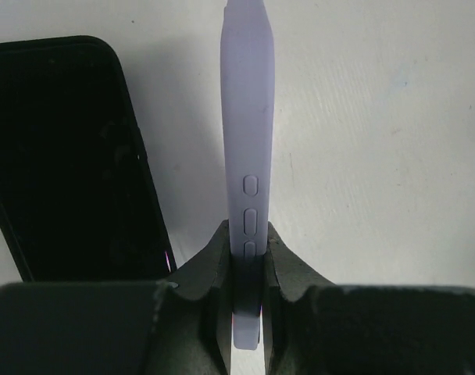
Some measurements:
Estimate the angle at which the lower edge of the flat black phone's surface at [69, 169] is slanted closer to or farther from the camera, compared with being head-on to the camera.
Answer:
Farther by 5 degrees
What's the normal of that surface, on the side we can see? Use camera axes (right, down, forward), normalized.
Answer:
x=0.33, y=0.14, z=-0.93
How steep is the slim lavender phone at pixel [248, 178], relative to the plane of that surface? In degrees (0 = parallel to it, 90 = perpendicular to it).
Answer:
23 degrees
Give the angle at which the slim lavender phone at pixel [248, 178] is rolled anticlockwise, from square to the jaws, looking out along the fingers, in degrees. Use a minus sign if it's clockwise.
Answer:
-1
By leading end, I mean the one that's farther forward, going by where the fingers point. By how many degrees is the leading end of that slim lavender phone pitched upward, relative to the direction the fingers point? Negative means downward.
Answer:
74
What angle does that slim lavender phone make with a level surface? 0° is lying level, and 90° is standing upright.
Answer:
24 degrees
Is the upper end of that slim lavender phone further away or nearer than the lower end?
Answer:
Nearer
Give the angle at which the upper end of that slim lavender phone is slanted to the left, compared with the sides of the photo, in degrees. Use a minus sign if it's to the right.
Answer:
0
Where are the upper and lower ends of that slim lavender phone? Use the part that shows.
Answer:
[248, 0] and [248, 349]
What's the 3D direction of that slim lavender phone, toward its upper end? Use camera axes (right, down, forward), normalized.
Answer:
x=-0.02, y=-0.83, z=-0.55
